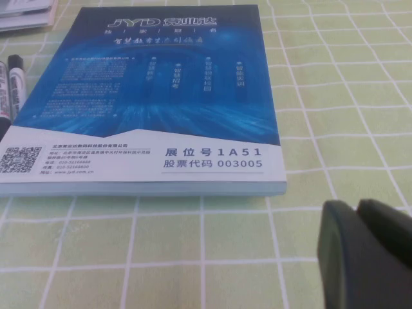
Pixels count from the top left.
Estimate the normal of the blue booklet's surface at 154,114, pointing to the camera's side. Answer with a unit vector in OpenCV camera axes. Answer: [-0.04, -0.72, -0.69]
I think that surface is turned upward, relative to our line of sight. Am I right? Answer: yep
